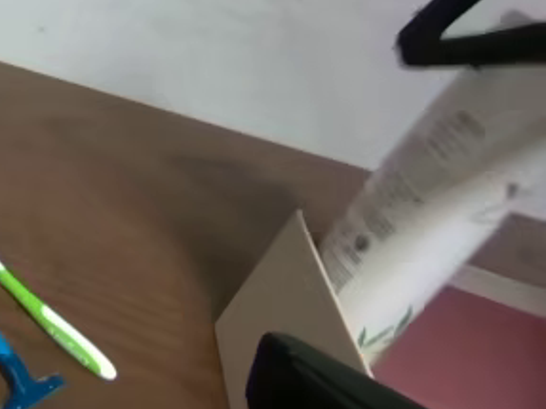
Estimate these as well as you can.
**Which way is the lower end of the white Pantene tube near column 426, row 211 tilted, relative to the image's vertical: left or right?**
left

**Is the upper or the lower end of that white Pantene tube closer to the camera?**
the upper end

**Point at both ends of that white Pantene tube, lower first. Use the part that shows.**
column 334, row 340 and column 530, row 65

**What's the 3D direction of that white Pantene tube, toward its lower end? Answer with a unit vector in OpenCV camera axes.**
(-0.46, 0.85, 0.26)

